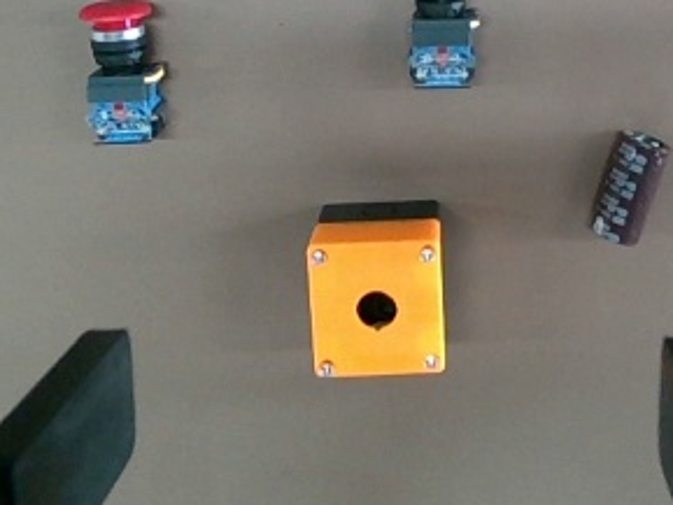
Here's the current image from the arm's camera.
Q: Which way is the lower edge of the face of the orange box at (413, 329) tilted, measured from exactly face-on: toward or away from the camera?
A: away
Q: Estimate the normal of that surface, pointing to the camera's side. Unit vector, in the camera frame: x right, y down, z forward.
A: [-0.11, 0.36, -0.92]
